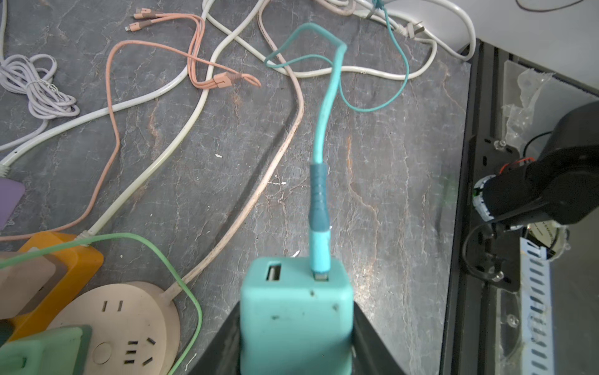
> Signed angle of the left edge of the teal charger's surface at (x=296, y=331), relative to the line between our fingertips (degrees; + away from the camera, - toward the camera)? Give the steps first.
Normal (right, down, forward): [0.02, 0.14, -0.99]
Line between the fingertips: [1.00, 0.00, 0.02]
Result: 0
